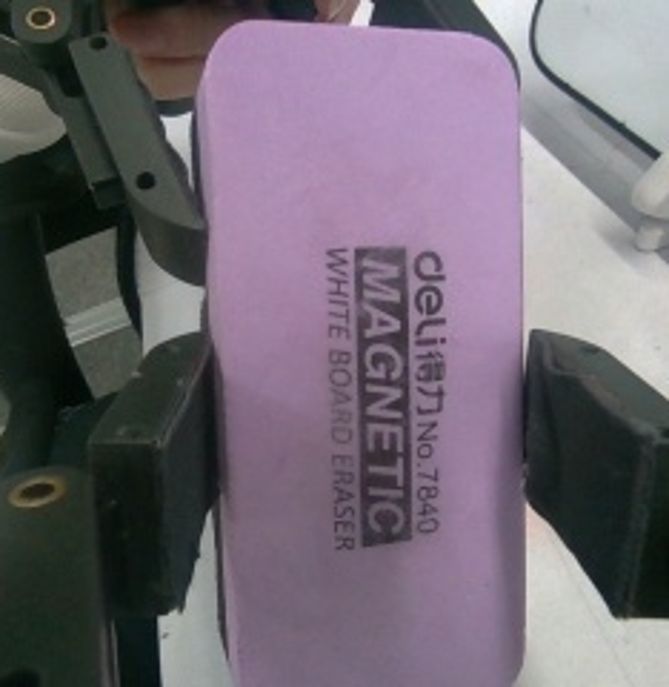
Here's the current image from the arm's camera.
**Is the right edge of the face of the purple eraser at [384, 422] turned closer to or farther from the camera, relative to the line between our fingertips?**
farther

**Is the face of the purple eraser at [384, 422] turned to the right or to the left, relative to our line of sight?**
right

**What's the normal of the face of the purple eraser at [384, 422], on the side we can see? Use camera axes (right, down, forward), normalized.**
(0.20, 0.03, -0.98)

